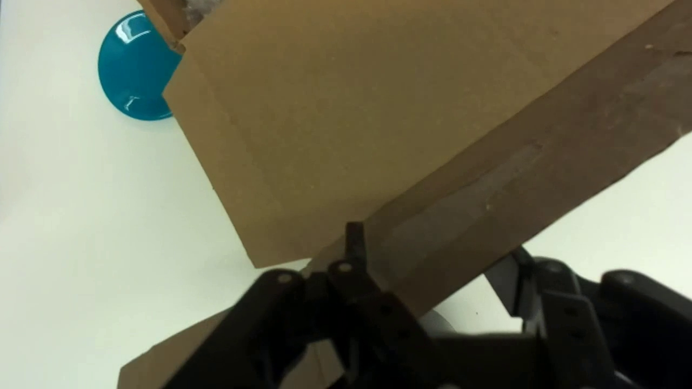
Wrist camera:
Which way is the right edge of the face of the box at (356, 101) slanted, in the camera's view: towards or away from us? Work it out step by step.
Normal (right, down, forward): x=-0.30, y=-0.05, z=-0.95
Result: Towards us.
